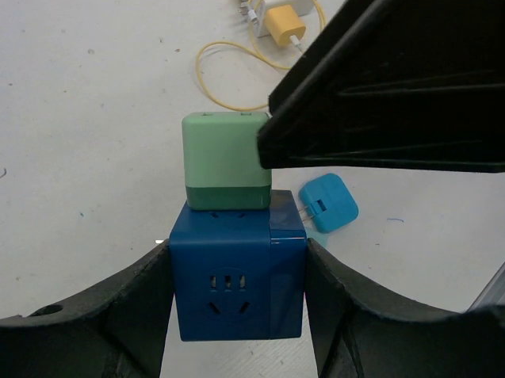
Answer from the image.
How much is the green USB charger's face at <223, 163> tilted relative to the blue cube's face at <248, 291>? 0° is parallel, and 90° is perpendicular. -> 5°
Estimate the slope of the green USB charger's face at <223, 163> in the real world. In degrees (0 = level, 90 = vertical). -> 42°
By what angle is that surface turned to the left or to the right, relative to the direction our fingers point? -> To the right by 3°
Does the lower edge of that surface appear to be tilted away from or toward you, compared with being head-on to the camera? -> Away from me
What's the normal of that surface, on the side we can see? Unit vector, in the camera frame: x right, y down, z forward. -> x=0.04, y=0.33, z=-0.94
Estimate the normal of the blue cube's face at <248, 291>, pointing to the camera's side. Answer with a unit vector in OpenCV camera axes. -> x=0.01, y=0.25, z=-0.97
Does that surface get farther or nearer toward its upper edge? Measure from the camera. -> Nearer
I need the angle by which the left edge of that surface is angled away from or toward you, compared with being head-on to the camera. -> 0°
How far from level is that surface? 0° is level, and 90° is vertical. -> 37°
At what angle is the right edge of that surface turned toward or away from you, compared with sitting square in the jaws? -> Away from me by 1°
